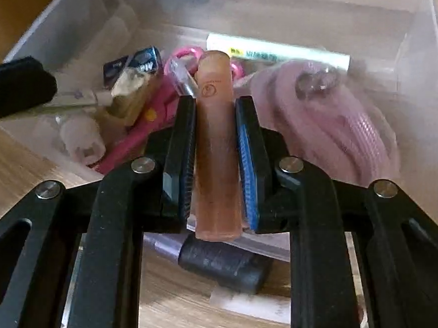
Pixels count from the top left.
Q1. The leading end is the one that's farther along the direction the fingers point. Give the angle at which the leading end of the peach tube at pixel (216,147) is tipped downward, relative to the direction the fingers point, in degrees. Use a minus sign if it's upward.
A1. -36

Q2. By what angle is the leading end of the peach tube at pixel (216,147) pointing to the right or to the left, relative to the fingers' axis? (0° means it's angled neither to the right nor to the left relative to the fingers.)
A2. 1° to the left

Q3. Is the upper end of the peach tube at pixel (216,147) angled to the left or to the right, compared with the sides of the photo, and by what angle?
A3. 1° to the left

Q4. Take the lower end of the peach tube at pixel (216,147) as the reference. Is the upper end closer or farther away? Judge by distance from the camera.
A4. Farther away

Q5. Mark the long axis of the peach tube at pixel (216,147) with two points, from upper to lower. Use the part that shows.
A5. (214,50) and (217,241)

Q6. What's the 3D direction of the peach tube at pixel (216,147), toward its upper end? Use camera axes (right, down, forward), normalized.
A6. (-0.02, -0.97, 0.25)

